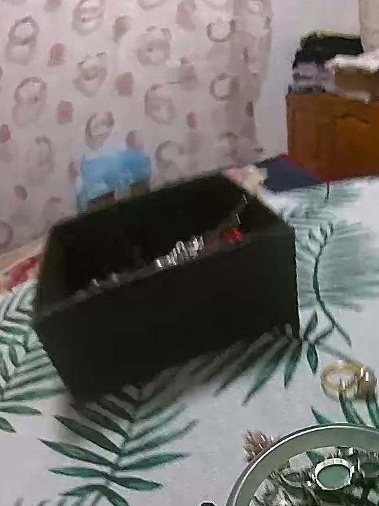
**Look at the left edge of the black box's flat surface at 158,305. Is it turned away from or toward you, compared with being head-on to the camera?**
Toward me.

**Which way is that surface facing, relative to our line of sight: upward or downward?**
Downward.

